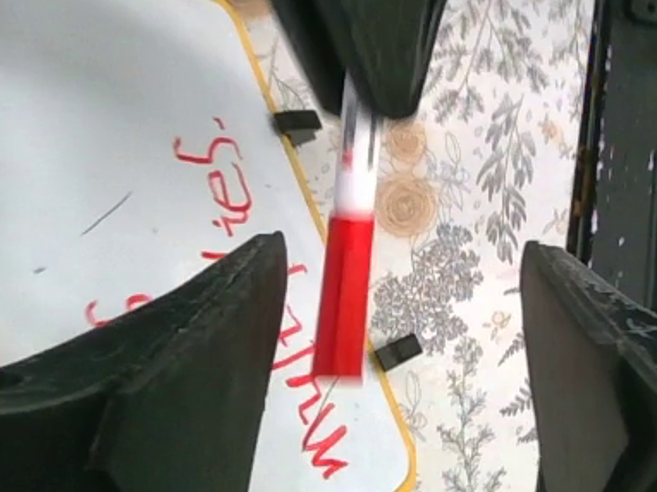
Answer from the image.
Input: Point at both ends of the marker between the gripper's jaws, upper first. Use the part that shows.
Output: [365, 83] and [338, 377]
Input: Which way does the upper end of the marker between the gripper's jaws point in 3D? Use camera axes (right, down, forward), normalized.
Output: (0.09, -1.00, -0.04)
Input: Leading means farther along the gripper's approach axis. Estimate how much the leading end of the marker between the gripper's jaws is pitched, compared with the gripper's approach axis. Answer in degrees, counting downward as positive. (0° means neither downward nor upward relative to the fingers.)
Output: -36
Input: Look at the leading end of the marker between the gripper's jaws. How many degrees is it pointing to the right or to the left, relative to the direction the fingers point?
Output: To the right by 6°.
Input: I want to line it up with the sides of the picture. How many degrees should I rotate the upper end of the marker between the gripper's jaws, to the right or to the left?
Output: Turn it to the left by 5°.
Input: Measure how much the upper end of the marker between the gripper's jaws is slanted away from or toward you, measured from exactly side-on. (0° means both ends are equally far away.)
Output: Toward me by 1°.
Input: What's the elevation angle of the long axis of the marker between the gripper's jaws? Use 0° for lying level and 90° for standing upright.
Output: 9°.
